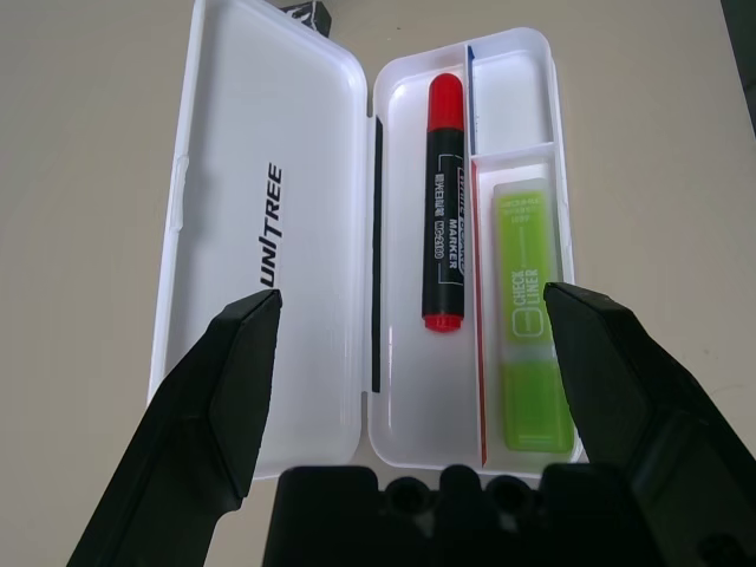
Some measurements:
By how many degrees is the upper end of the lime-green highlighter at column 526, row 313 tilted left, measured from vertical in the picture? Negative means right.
2
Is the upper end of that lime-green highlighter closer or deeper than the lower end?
Deeper.
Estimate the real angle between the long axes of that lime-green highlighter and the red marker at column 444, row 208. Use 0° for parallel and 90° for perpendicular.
0°.
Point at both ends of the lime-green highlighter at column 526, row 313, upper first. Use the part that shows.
column 520, row 181 and column 531, row 451
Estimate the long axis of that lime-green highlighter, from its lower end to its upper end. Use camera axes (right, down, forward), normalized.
(0.03, -0.97, 0.24)
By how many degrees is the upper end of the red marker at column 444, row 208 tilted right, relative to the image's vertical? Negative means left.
0
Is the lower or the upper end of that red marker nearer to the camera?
Lower.
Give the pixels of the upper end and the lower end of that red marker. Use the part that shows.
column 445, row 73 and column 443, row 332
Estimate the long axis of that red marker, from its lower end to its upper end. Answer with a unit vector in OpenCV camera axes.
(0.04, -0.97, 0.24)
